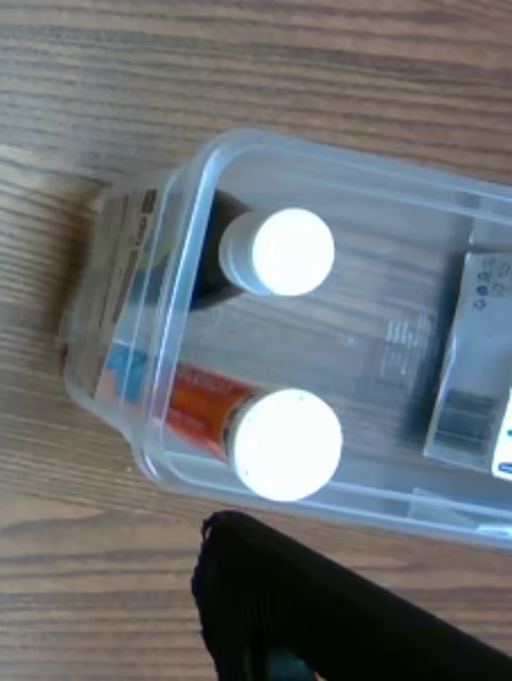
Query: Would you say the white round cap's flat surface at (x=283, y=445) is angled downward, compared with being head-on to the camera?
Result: Yes.
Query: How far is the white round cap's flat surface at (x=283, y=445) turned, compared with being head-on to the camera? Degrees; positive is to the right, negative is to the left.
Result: 35
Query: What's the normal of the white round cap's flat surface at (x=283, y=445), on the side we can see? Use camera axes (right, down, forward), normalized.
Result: x=0.54, y=0.13, z=-0.83
